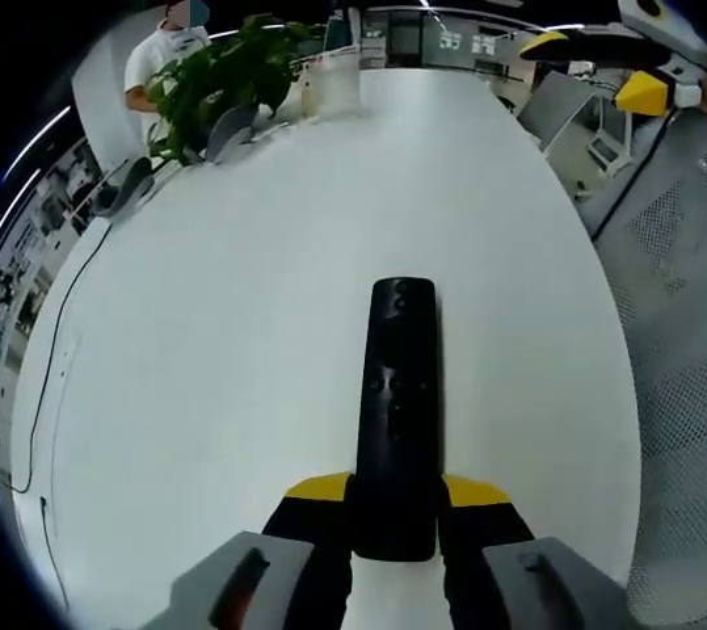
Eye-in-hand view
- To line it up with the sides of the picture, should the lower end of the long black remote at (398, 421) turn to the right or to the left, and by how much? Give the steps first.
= Ends: lower (390, 561); upper (406, 278)
Result: turn it 3° right
